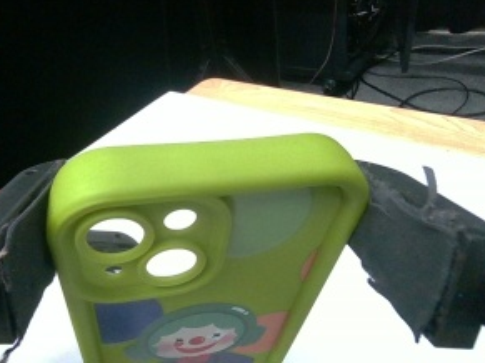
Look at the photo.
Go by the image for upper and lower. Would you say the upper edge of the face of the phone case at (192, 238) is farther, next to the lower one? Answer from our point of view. no
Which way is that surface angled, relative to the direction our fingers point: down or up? down
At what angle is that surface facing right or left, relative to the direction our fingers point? right by 9 deg
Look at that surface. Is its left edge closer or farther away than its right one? closer
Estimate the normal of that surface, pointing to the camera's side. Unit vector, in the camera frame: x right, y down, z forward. x=0.30, y=0.62, z=-0.72
